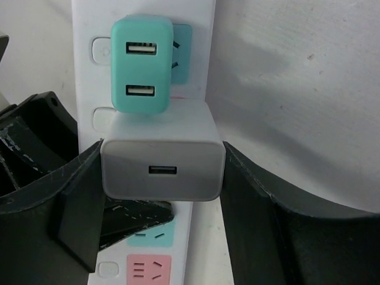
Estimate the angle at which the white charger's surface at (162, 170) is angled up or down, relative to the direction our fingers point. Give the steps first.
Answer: Normal (right, down, forward): [0.06, 0.37, -0.93]
Fingers: [-0.05, -0.83, 0.56]
Result: 34° up
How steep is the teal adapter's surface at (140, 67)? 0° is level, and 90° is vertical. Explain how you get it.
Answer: Normal (right, down, forward): [0.08, 0.42, -0.90]
Up: [-0.64, 0.28, -0.71]
Result: 45°
